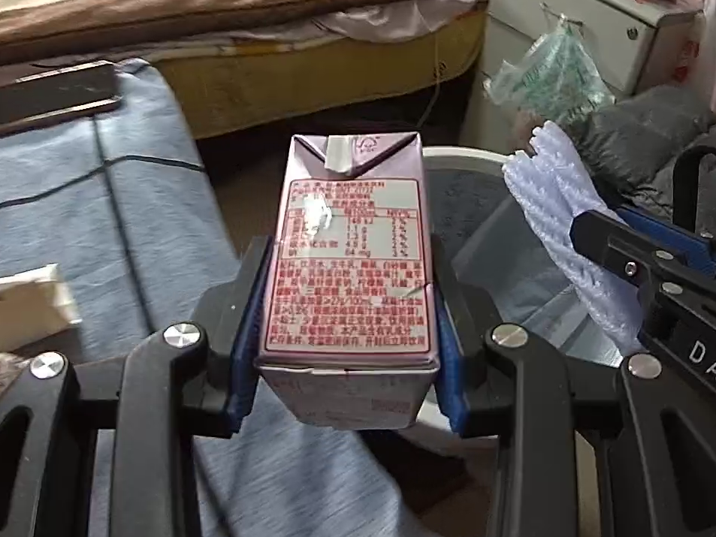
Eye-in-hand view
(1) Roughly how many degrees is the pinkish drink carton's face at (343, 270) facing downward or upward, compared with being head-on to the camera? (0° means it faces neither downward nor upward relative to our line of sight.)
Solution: 31 degrees up.
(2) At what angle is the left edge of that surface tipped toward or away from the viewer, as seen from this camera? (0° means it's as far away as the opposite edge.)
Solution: 4 degrees away.
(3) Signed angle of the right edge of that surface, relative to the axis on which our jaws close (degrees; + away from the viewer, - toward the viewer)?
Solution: -4
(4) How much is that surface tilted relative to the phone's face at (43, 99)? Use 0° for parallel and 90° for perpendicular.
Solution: 13 degrees.
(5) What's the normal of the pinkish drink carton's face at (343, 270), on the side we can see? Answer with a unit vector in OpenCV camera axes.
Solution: x=-0.03, y=-0.51, z=-0.86
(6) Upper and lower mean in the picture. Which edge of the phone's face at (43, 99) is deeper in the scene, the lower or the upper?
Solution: Upper.
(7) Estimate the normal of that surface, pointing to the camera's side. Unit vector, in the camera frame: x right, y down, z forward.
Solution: x=0.18, y=-0.56, z=-0.81
